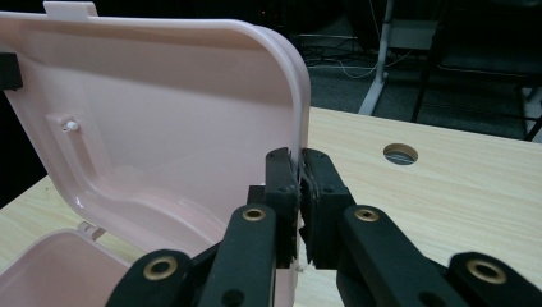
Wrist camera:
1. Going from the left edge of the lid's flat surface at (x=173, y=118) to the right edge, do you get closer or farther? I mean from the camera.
closer
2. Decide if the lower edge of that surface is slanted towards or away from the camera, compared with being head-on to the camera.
away
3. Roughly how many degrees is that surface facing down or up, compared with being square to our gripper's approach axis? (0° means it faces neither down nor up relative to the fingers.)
down by 9 deg
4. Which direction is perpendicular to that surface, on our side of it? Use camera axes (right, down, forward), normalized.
[-0.45, 0.40, -0.80]
